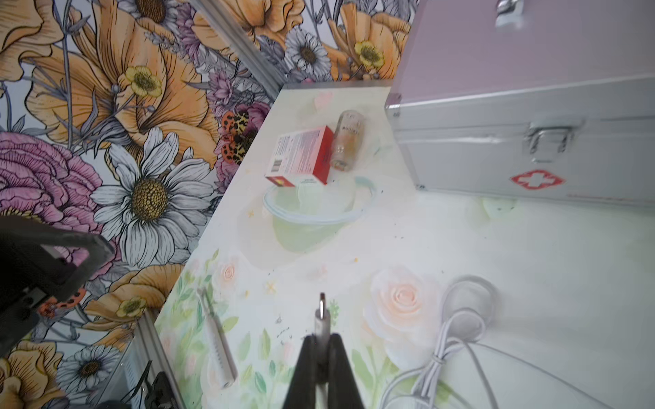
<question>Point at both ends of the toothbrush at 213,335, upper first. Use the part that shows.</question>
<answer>199,287 and 228,387</answer>
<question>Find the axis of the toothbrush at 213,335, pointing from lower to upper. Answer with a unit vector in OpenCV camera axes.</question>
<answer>x=-0.58, y=-0.44, z=0.68</answer>
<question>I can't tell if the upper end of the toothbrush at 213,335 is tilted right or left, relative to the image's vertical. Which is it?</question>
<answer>Left</answer>
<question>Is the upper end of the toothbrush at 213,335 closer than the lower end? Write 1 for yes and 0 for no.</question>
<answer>0</answer>
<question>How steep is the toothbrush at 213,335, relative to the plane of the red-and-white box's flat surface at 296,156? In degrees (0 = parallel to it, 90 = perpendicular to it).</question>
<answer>3 degrees</answer>
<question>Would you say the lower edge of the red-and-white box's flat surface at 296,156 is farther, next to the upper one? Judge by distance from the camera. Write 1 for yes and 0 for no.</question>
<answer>0</answer>
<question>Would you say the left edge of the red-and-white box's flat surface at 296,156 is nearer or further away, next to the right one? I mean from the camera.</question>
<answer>Further away</answer>
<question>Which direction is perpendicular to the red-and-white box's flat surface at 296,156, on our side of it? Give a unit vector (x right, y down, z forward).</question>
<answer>x=-0.50, y=-0.39, z=-0.77</answer>
